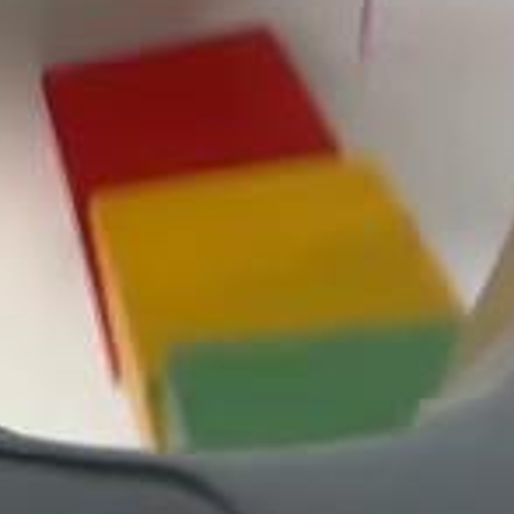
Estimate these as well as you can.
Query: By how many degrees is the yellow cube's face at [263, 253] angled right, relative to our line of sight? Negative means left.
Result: -4
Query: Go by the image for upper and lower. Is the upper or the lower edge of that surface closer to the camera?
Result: Lower
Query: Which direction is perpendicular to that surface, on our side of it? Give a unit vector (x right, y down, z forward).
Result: [-0.05, -0.72, -0.69]
